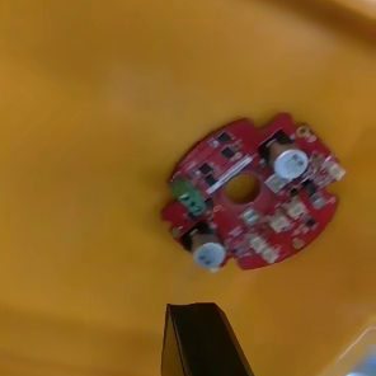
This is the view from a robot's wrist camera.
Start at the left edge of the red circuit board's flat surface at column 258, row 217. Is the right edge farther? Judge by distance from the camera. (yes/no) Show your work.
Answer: Normal (right, down, forward): (0.21, 0.51, -0.83)
Result: yes
